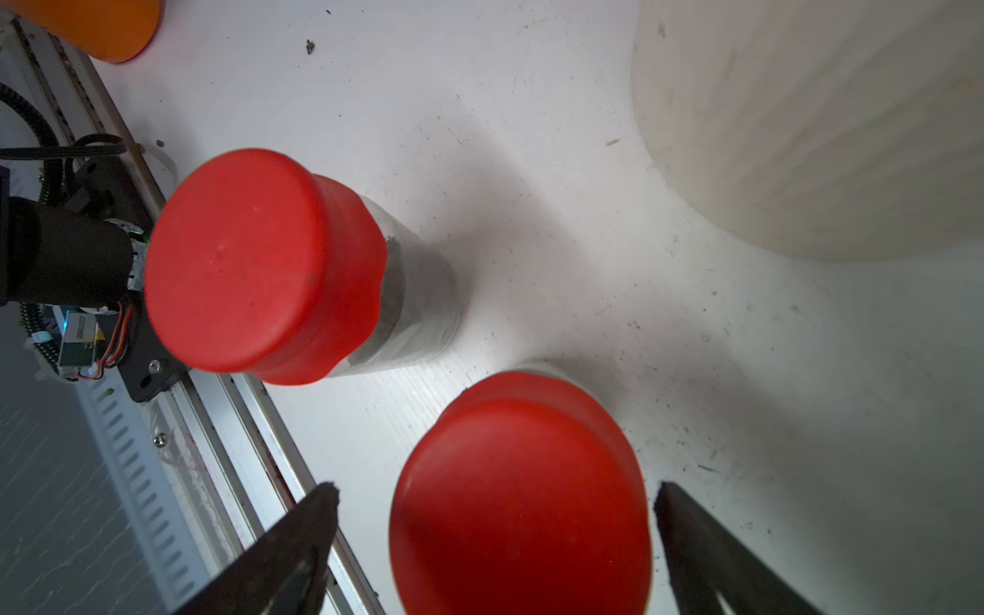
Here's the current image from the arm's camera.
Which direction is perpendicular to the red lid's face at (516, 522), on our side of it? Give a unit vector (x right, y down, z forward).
(-0.19, -0.12, -0.97)
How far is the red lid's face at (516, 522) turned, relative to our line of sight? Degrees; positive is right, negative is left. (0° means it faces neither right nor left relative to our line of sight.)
-8
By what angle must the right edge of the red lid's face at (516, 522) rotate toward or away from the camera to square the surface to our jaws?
turn it away from the camera by 11°
